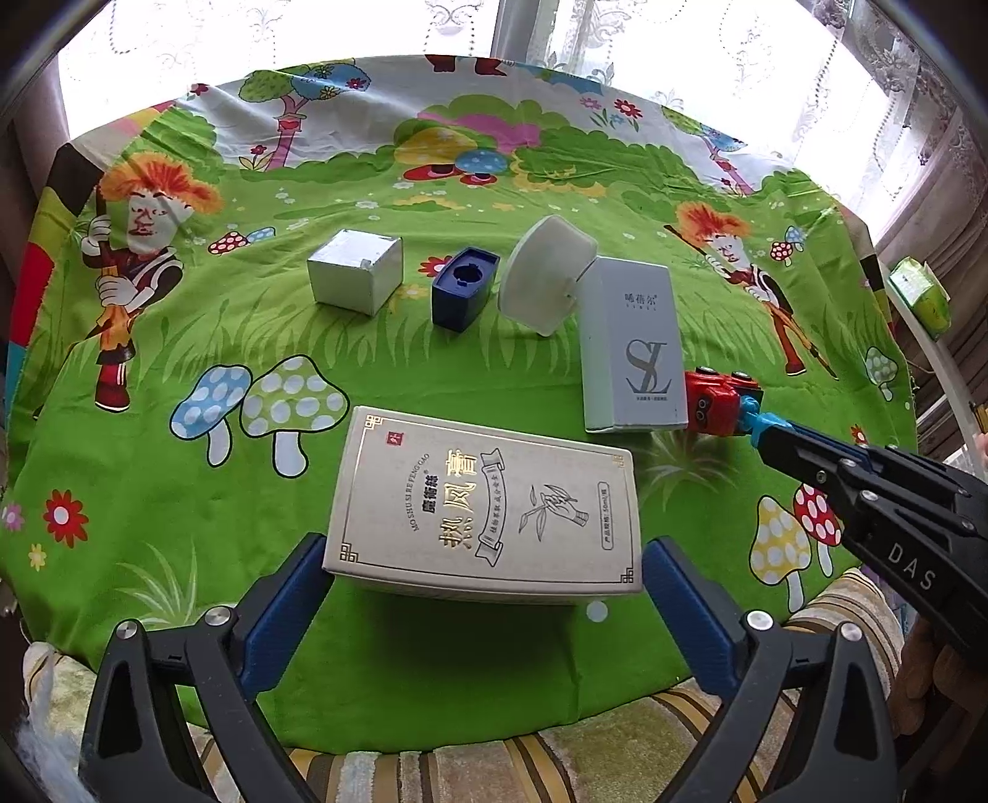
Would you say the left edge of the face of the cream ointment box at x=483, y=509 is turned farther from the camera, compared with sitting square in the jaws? nope
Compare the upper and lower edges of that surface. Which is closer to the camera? the lower edge
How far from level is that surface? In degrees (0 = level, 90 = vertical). 5°
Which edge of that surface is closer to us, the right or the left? the left edge
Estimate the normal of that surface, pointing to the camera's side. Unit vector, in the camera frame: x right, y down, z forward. (0.23, -0.55, -0.81)
